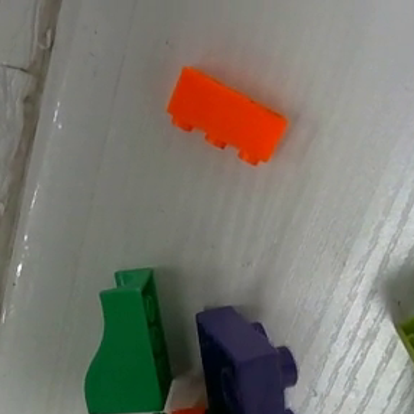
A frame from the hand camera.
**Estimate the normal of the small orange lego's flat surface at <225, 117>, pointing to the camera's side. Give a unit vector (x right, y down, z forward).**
(-0.12, 0.22, -0.97)

